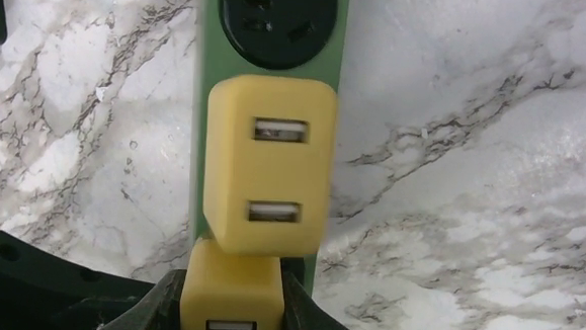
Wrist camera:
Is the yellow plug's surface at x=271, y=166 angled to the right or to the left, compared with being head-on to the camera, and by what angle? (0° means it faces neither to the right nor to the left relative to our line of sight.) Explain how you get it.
Normal (right, down, forward): [0.06, 0.11, -0.99]
Result: To the right by 1°
